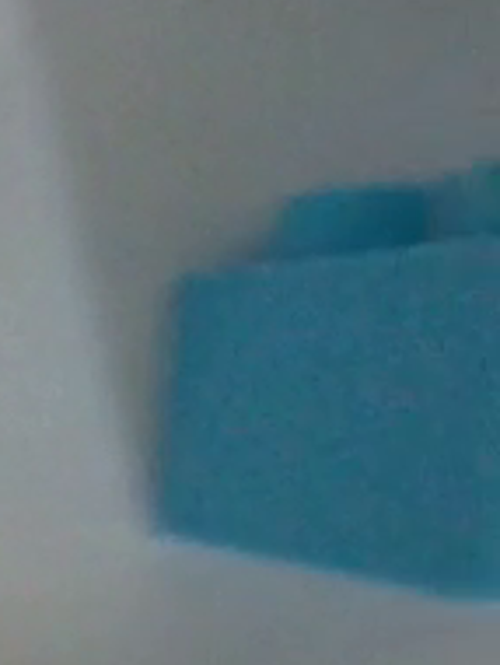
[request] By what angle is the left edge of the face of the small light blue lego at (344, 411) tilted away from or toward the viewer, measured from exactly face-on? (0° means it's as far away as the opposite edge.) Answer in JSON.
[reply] {"direction": "away", "degrees": 55}
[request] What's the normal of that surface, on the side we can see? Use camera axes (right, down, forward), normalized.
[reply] (-0.84, -0.01, -0.54)
